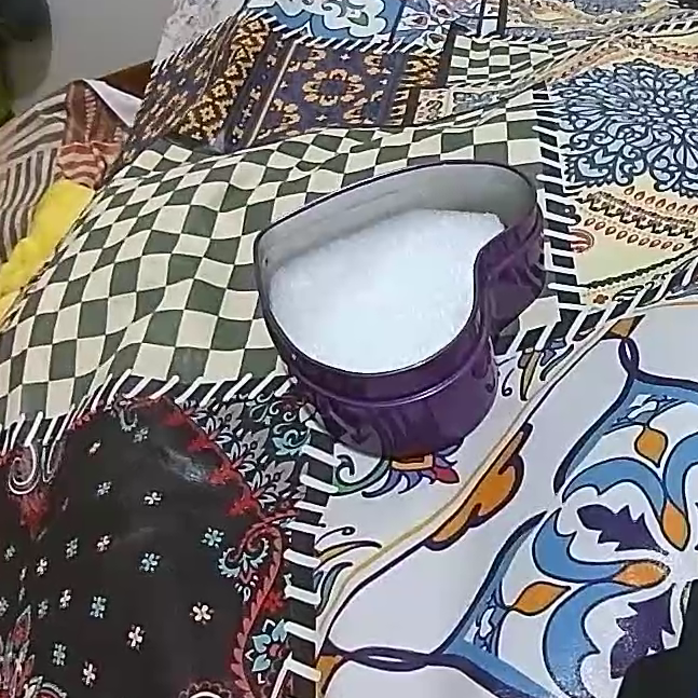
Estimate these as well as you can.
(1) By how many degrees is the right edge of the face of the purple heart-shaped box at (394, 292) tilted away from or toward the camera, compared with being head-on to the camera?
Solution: toward by 11°
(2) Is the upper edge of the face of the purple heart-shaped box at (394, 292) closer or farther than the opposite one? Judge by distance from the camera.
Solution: farther
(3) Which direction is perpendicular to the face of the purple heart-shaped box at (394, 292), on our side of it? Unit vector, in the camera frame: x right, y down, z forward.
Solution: x=-0.20, y=-0.68, z=-0.71
